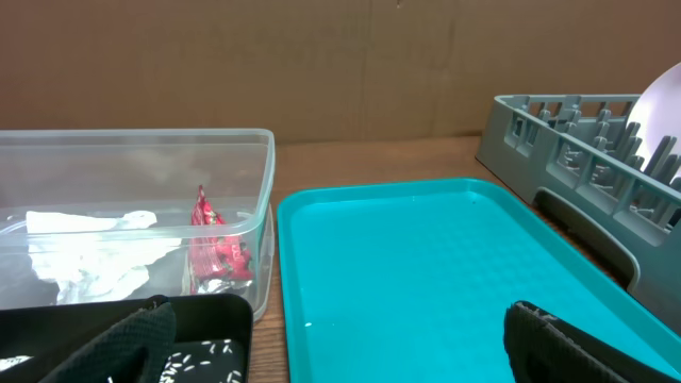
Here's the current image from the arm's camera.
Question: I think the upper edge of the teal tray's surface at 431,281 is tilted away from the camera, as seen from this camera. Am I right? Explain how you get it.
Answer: Normal (right, down, forward): (0.02, -0.85, -0.52)
Result: yes

